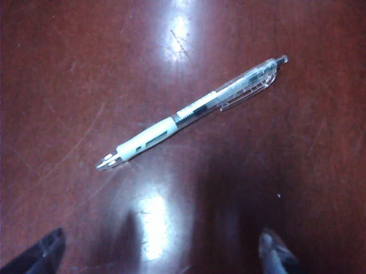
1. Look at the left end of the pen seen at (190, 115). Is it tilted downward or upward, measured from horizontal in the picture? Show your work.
Ends: left (95, 166); right (289, 61)
Result: downward
